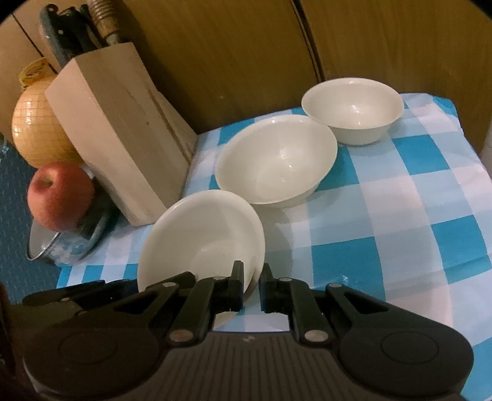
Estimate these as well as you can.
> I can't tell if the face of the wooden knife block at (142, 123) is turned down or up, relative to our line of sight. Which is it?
Up.
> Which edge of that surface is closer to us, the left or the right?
Left.
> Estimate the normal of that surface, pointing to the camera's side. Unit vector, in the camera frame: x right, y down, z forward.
(0.93, -0.19, -0.33)
